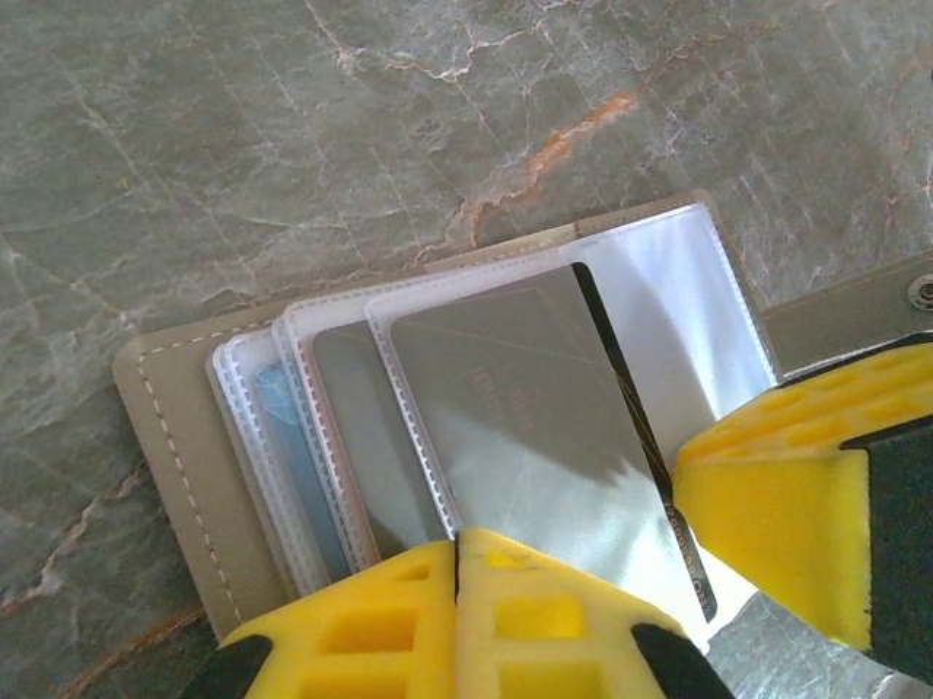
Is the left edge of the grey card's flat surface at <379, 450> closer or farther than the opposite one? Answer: closer
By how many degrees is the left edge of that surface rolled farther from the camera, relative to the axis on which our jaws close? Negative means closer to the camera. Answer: -29
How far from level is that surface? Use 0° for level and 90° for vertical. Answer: 3°
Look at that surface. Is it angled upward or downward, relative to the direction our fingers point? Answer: up
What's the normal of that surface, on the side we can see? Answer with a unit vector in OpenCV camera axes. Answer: (0.47, -0.18, -0.87)
